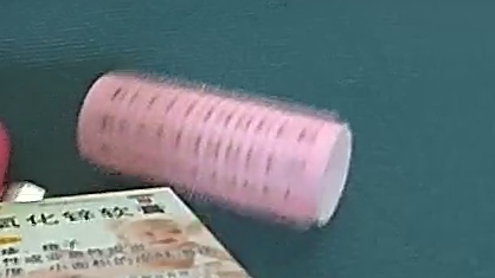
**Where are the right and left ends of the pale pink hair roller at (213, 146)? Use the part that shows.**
(345, 182) and (80, 110)

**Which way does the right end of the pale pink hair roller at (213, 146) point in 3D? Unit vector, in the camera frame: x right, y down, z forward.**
(0.90, 0.23, -0.36)

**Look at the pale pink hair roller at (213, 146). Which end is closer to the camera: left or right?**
the right end

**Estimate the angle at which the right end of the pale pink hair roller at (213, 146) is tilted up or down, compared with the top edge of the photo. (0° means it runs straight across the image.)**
down by 15 degrees

